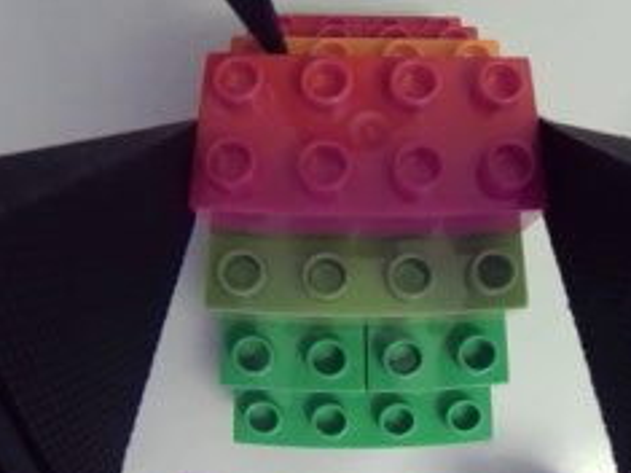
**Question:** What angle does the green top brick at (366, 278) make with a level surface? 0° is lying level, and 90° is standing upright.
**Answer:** 2°

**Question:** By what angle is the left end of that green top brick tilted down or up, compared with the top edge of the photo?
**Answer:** 0°

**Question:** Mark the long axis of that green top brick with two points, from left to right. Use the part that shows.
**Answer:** (209, 271) and (523, 272)

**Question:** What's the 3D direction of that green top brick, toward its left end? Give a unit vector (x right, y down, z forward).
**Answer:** (-1.00, -0.02, 0.05)

